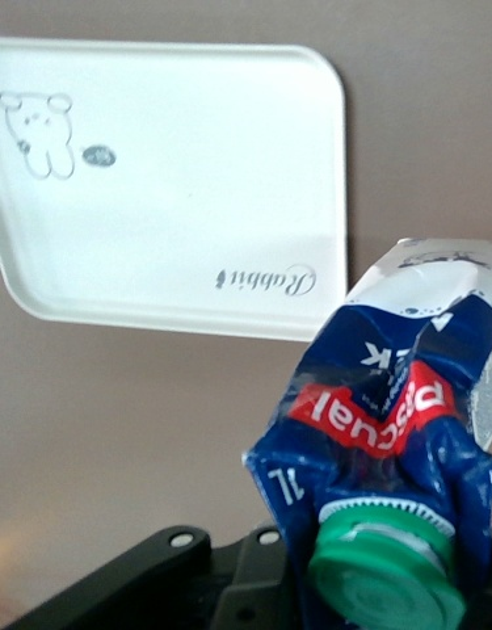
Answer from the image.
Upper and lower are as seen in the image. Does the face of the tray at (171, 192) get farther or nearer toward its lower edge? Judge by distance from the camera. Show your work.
Normal (right, down, forward): x=-0.43, y=0.37, z=-0.83
Result: farther
